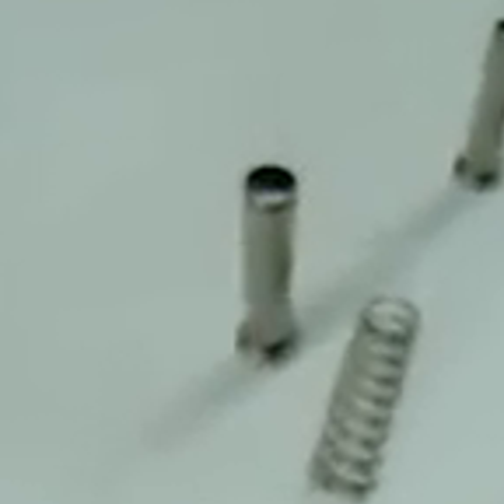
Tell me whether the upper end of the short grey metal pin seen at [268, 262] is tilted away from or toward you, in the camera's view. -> toward
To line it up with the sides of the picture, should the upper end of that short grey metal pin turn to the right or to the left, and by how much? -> 0 degrees
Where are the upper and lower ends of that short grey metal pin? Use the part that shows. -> [270, 166] and [268, 358]
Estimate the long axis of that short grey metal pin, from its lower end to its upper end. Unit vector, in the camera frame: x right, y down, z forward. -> (-0.01, -0.67, -0.74)
